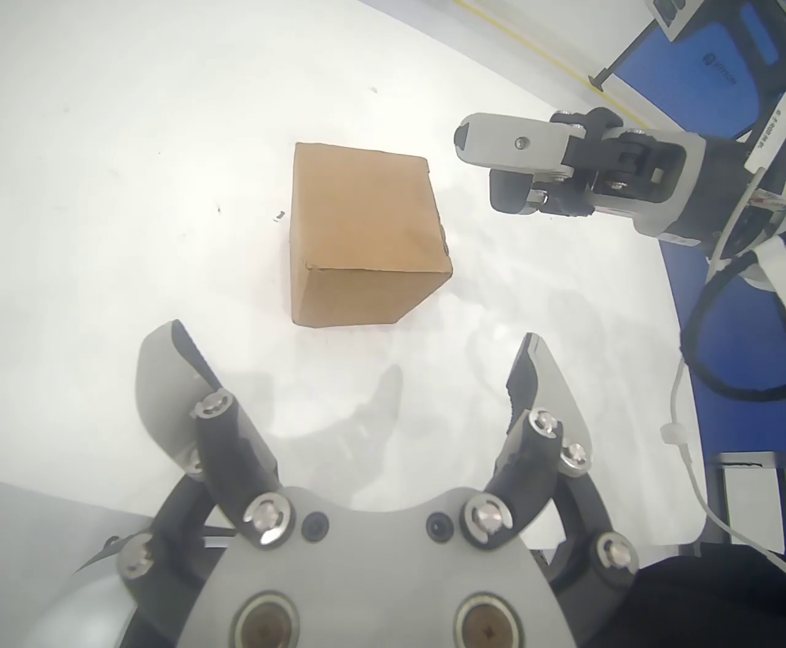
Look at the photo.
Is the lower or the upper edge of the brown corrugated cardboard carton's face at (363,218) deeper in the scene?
the upper edge

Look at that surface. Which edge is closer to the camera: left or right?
the left edge

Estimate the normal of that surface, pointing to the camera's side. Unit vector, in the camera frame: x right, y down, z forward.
[0.33, -0.30, -0.89]

